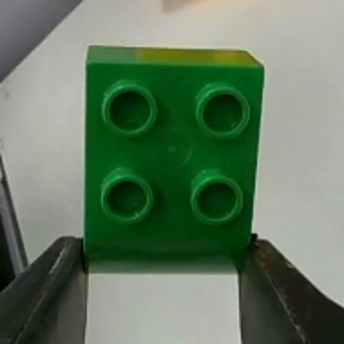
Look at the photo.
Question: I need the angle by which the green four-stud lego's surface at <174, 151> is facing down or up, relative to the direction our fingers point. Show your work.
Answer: Normal (right, down, forward): [0.06, 0.24, -0.97]
Fingers: [0.00, -0.77, 0.64]
Result: 36 deg up

